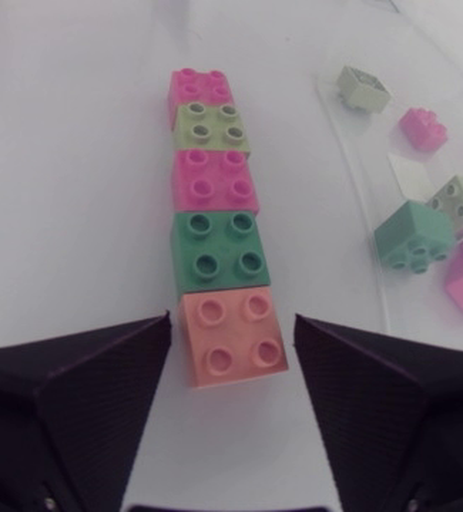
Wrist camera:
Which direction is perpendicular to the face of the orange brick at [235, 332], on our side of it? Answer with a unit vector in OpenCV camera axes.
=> x=0.20, y=-0.41, z=-0.89
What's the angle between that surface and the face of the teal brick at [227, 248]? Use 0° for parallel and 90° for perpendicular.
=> 0 deg
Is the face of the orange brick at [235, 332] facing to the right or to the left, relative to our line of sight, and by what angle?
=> right by 12 deg
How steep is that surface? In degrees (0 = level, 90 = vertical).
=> 4 deg
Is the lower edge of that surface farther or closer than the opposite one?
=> closer
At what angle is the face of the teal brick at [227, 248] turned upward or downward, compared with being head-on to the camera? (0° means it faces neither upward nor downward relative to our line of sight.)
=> up by 26 deg
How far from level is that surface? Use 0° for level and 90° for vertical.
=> 4 deg
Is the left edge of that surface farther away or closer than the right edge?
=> closer
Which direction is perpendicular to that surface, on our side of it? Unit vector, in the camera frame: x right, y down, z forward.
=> x=0.19, y=-0.41, z=-0.89
